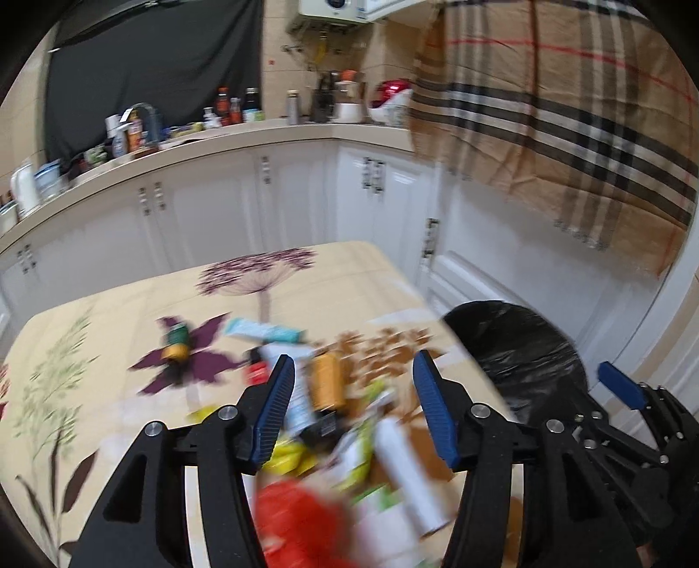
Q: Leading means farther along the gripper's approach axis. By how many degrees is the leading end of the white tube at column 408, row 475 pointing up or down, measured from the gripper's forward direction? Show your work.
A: Ends: upper column 378, row 420; lower column 439, row 529
Axis, lower to upper (right, down, forward): x=-0.34, y=-0.49, z=0.80
Fingers: x=0.00, y=-0.23, z=0.97
Result: 18 degrees up
